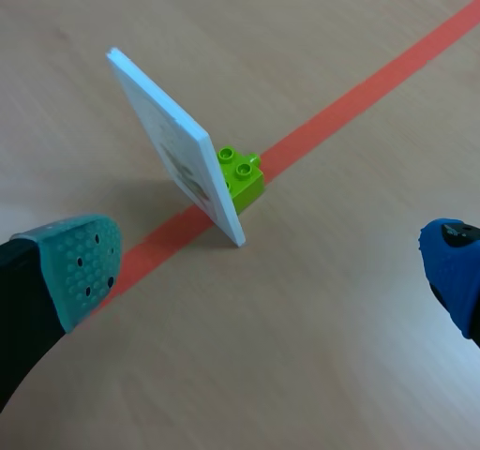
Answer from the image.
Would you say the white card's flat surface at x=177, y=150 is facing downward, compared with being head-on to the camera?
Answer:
yes
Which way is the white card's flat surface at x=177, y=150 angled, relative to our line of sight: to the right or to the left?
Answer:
to the left
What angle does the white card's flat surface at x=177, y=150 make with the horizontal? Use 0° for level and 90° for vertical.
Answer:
86 deg
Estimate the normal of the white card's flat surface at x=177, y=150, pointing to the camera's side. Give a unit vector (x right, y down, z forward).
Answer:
(-0.75, 0.63, -0.20)
